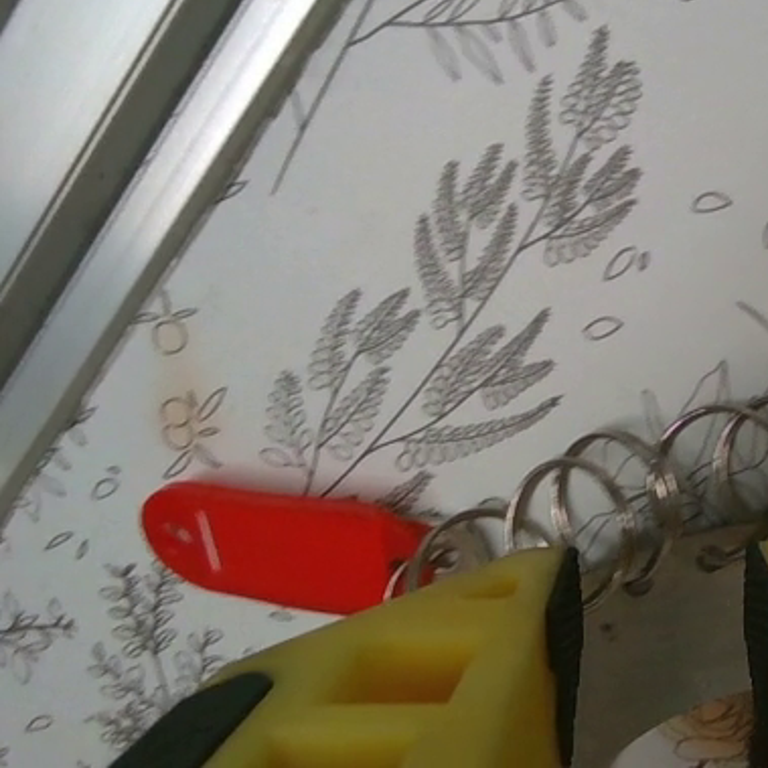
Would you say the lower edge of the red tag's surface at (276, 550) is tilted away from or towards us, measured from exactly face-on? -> Away
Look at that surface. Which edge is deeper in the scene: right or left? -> Left
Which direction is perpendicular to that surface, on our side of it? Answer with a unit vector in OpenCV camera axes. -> (-0.42, 0.30, -0.86)
